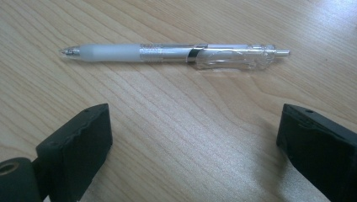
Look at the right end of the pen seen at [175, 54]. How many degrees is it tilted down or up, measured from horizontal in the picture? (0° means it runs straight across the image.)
down by 2 degrees
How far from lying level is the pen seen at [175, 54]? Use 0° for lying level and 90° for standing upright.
1 degree
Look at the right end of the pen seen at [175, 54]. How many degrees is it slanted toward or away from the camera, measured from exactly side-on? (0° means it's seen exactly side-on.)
toward by 2 degrees
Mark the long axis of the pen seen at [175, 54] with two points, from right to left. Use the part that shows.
[288, 58] and [60, 51]
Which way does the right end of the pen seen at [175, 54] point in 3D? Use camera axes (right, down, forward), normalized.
[1.00, 0.03, 0.00]
